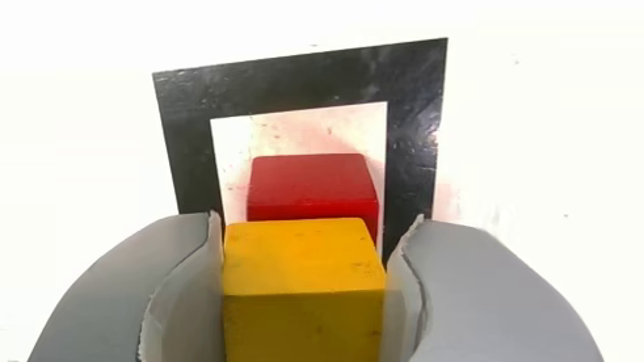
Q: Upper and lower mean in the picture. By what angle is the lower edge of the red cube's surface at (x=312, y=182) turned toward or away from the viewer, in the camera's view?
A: 64 degrees toward the viewer.
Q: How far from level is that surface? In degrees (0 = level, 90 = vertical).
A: 88 degrees.
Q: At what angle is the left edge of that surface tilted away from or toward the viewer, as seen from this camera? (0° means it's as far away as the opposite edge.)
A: 0 degrees.
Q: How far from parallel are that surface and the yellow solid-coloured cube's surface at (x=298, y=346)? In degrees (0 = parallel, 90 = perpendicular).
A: 80 degrees.
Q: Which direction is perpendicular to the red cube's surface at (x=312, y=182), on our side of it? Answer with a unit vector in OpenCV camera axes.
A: [0.01, -0.90, -0.43]
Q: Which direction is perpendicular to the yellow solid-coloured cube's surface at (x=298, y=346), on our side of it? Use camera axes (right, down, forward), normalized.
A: [0.07, 0.27, -0.96]
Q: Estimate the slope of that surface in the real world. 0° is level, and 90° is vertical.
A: 8 degrees.
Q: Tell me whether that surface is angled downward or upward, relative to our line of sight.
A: Downward.
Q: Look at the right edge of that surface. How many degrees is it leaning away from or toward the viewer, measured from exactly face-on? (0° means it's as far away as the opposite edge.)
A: 2 degrees away from the viewer.
